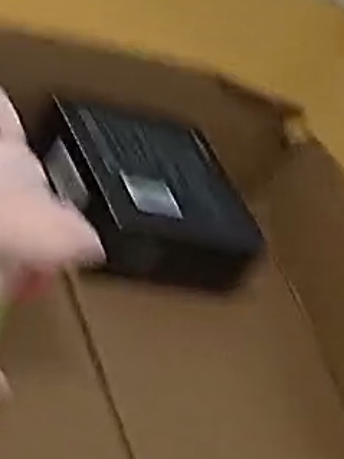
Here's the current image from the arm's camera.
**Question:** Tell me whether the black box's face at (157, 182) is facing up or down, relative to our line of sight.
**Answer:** up

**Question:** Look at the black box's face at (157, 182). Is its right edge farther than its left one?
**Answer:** yes

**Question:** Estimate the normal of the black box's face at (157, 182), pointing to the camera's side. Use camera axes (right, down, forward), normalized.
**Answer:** (0.52, -0.65, -0.55)

